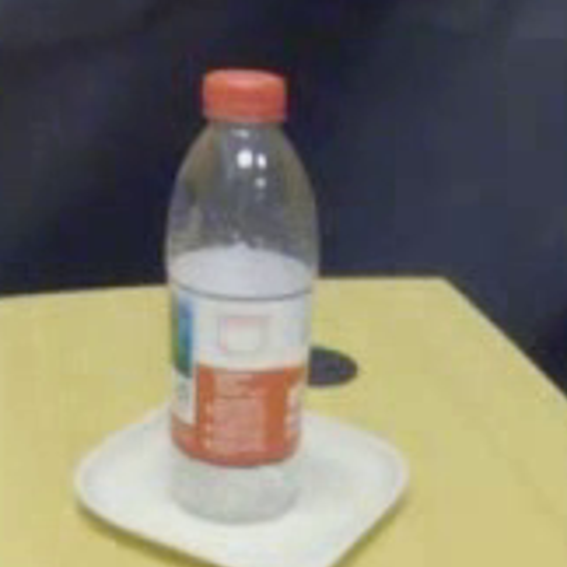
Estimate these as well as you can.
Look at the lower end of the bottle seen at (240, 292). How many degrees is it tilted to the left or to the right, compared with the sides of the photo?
1° left.
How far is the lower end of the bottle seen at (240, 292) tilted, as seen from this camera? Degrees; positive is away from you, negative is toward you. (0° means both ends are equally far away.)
14
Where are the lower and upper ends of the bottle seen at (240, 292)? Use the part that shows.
(230, 518) and (241, 70)
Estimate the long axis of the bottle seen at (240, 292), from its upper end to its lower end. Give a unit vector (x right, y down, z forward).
x=-0.06, y=0.97, z=0.22
